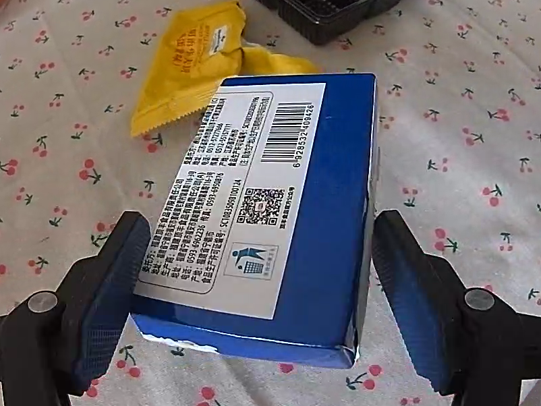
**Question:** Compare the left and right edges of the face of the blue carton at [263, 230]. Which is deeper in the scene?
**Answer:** left

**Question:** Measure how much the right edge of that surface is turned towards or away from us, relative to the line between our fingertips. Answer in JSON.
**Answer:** {"direction": "towards", "degrees": 13}

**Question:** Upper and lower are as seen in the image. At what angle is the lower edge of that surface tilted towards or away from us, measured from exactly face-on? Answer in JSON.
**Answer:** {"direction": "towards", "degrees": 28}

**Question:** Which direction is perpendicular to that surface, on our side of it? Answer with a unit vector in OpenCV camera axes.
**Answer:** x=-0.20, y=-0.51, z=-0.84

